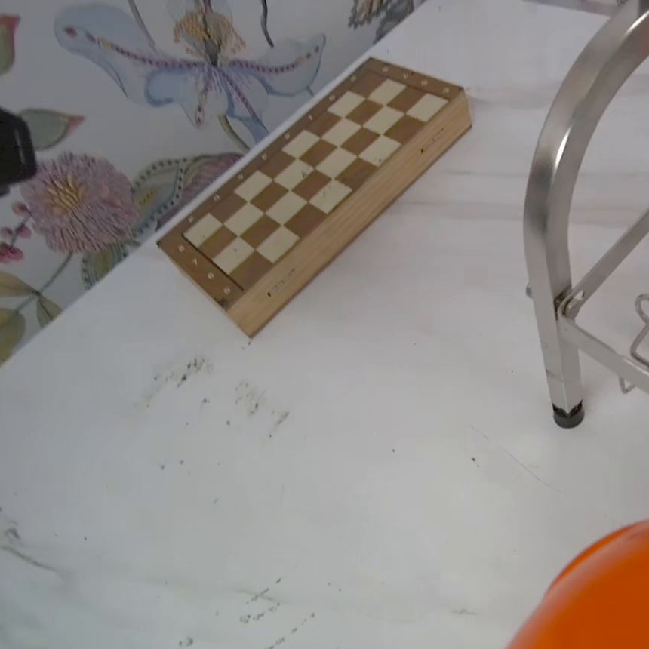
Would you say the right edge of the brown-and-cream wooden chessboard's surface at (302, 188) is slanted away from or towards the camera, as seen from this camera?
towards
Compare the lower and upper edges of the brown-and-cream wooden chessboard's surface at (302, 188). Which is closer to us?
lower
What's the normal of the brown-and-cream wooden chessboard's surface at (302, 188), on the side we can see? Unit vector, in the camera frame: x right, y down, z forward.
x=-0.45, y=-0.62, z=-0.64
